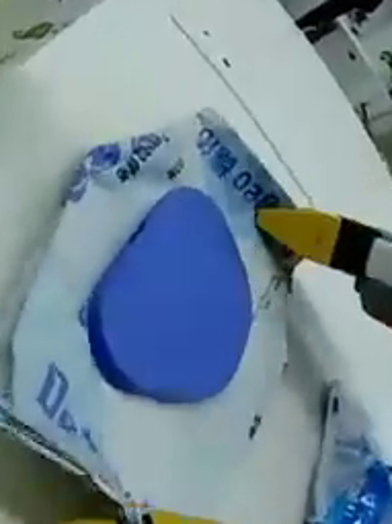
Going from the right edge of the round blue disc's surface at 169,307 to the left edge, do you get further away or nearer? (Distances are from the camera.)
Nearer.
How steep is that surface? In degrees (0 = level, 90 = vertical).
1 degree.
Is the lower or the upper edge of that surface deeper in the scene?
Upper.
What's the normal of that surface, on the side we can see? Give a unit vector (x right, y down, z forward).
(0.73, -0.35, -0.59)
